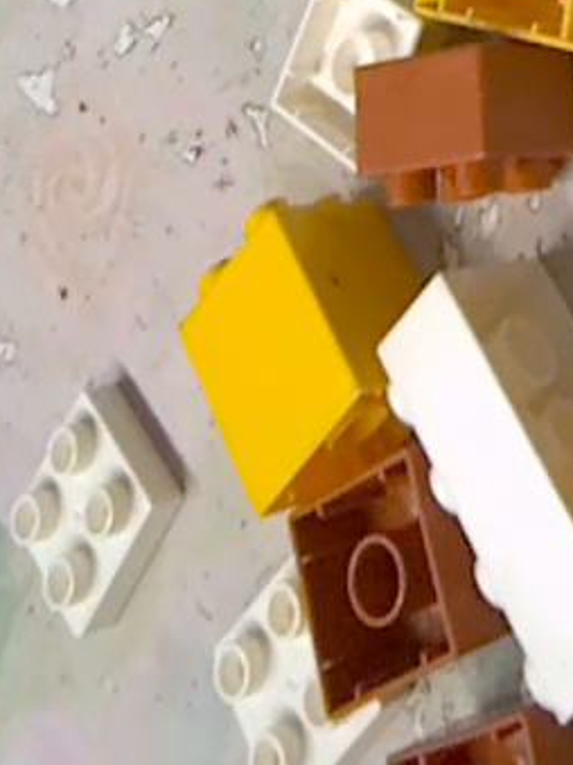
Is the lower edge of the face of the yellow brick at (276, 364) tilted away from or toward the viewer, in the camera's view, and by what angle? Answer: 8 deg away from the viewer
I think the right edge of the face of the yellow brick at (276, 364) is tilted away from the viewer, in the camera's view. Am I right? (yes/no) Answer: No
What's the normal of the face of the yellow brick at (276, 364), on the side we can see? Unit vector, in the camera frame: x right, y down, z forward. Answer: [-0.70, 0.10, -0.71]
